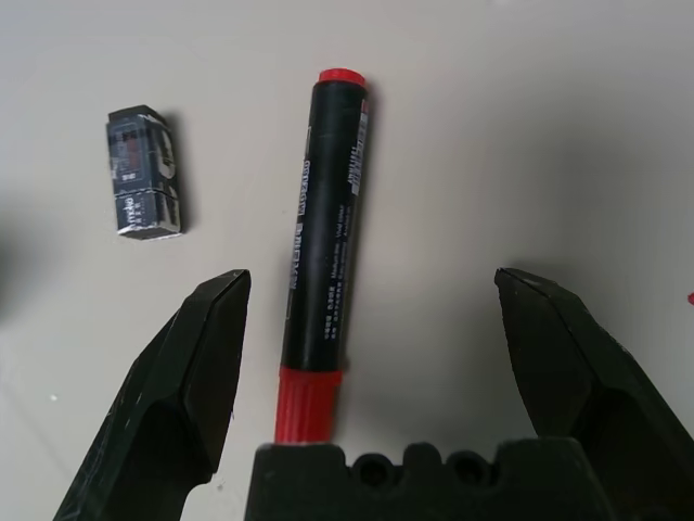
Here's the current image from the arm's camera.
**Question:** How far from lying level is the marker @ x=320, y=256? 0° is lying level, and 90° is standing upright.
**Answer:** 0 deg.

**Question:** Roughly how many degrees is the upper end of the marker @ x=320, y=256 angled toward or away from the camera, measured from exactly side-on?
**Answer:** Away by 3 deg.

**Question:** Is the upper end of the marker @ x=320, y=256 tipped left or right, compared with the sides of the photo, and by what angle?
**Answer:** Right by 6 deg.

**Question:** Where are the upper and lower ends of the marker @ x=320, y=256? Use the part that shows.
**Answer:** x=341, y=68 and x=299, y=444

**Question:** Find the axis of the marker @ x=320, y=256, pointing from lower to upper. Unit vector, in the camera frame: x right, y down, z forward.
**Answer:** [0.11, -0.99, 0.04]

